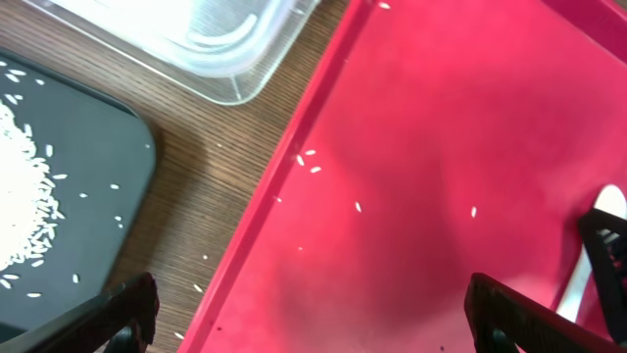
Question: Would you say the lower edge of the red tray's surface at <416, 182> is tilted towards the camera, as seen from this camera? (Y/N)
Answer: N

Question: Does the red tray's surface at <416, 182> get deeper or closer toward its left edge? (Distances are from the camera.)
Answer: Closer

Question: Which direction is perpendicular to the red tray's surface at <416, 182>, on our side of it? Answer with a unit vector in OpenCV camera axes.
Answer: [0.15, 0.17, -0.97]

